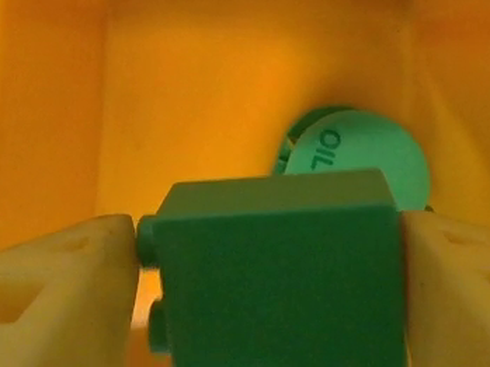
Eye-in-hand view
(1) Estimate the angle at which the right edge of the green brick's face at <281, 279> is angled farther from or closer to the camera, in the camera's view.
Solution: Closer by 2°.
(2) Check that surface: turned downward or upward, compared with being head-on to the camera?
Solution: Down.
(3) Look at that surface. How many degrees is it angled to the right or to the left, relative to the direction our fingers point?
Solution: Left by 4°.
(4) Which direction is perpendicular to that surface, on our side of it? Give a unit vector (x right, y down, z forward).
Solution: x=-0.09, y=0.35, z=-0.93
